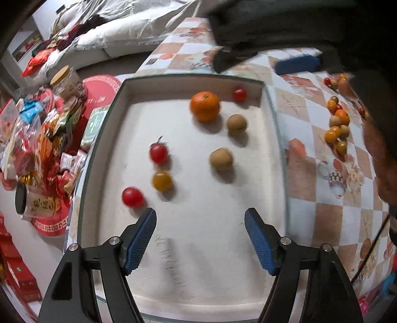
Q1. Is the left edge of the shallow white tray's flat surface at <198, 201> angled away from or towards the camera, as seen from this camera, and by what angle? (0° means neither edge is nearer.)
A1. away by 1°

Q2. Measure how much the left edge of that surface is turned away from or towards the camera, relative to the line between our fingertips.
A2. away by 1°

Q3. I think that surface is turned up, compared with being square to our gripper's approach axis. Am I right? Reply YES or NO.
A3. YES

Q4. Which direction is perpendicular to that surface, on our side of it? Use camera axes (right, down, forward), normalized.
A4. x=-0.01, y=-0.38, z=-0.93

